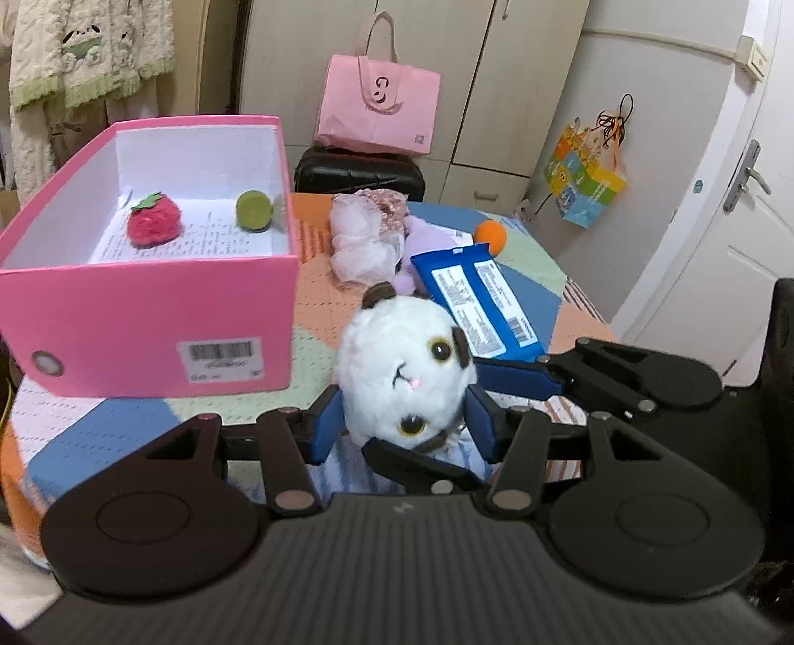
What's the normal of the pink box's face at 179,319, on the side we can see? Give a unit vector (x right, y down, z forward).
[0.30, 0.69, -0.66]

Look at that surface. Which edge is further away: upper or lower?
the lower edge

